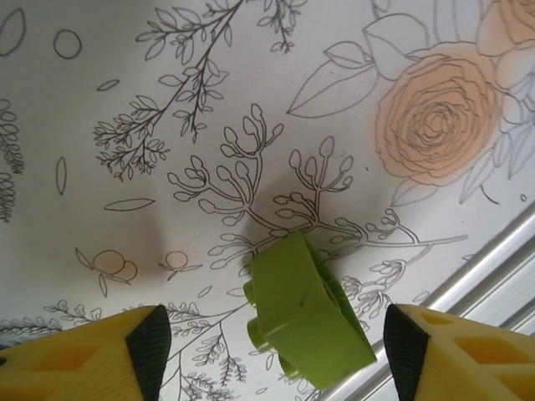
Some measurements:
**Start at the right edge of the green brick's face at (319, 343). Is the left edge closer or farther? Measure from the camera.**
closer

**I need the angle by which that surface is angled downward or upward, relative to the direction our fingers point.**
0°

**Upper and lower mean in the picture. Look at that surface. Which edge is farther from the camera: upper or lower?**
lower

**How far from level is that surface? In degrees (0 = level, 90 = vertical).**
1°

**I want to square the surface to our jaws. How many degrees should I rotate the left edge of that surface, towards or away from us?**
turn it 8° away from us

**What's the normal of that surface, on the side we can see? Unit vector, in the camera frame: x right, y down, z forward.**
[0.12, 0.43, -0.89]

